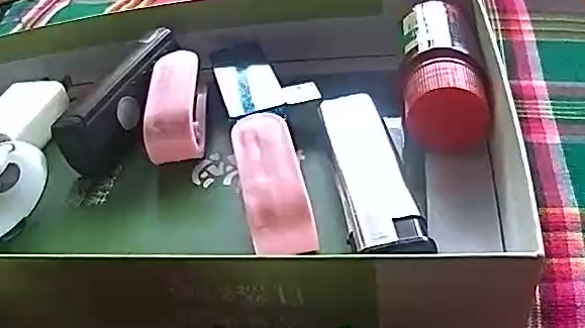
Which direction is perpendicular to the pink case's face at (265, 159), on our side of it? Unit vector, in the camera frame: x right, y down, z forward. (-0.11, -0.69, -0.71)
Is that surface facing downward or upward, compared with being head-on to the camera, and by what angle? 45° up.
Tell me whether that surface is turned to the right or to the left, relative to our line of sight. Left.
